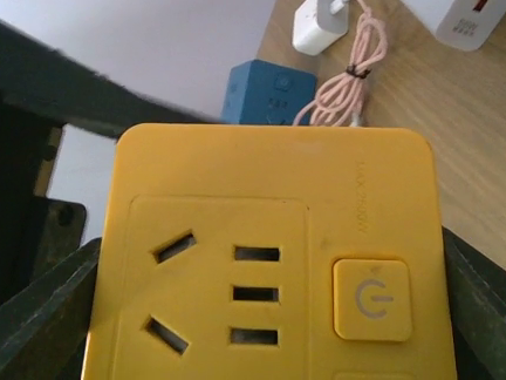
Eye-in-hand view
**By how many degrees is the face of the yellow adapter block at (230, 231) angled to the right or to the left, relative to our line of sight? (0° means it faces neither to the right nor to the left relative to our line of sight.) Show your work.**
Normal (right, down, forward): (-0.05, -0.18, -0.98)
Result: 6° left.

